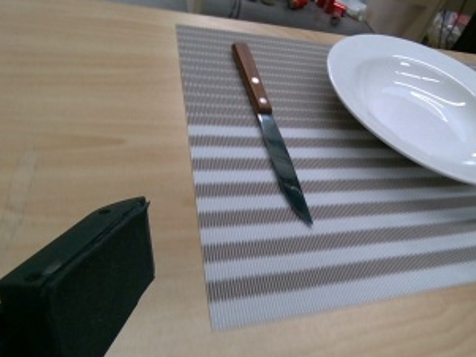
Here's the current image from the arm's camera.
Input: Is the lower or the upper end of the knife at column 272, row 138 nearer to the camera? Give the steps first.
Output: Ends: lower column 306, row 226; upper column 236, row 42
Axis, upper to lower (right, down, forward): (0.22, 0.79, -0.57)
Result: lower
